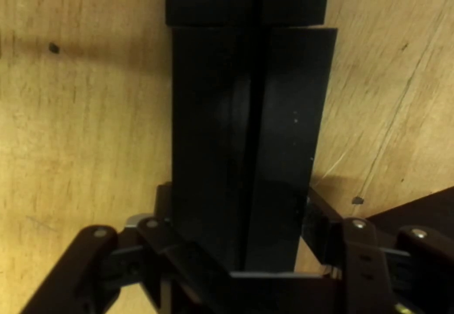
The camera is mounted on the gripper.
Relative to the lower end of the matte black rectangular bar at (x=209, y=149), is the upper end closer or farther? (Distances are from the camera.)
Closer.
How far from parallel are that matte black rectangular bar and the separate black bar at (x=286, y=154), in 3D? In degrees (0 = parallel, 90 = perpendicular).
2°.
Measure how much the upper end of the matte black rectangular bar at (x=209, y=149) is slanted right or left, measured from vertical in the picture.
Right by 1°.
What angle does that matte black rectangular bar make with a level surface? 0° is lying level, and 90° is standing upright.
1°.
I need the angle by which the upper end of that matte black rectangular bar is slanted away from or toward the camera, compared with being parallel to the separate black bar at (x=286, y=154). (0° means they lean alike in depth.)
Away from the camera by 1°.
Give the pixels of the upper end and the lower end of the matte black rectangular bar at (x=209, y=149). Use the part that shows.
(x=211, y=26) and (x=207, y=269)
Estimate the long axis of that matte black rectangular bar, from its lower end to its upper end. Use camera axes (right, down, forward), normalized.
(0.03, -0.94, -0.34)
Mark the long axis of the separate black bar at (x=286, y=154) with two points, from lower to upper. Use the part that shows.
(x=267, y=275) and (x=305, y=28)
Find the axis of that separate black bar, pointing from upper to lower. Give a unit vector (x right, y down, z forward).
(-0.07, 0.93, 0.35)
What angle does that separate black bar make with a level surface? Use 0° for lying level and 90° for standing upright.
2°.
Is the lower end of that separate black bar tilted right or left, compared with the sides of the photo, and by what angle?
Left by 9°.
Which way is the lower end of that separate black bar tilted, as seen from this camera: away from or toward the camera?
Away from the camera.
